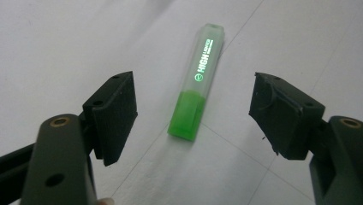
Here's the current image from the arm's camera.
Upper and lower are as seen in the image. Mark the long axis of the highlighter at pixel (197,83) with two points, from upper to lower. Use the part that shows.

(217,25) and (179,137)

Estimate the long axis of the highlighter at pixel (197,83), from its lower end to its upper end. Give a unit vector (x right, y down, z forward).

[0.32, -0.91, 0.28]

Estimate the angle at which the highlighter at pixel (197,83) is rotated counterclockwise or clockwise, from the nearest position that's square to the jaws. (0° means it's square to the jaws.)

22° clockwise

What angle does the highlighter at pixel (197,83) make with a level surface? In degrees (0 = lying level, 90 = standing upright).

0°

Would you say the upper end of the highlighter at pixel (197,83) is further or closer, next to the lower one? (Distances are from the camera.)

Further

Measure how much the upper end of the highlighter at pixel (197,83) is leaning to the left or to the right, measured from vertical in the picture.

18° to the right

